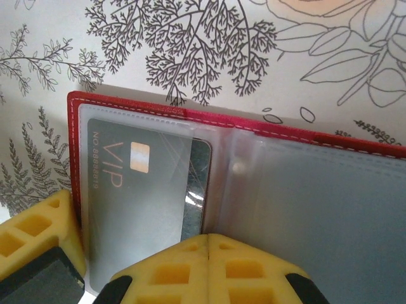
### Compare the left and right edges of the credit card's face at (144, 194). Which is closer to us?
Right.

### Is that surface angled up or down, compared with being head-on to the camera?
Down.

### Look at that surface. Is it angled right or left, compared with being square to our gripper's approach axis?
Left.

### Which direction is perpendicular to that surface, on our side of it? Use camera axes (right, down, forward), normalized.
(-0.35, 0.22, -0.91)

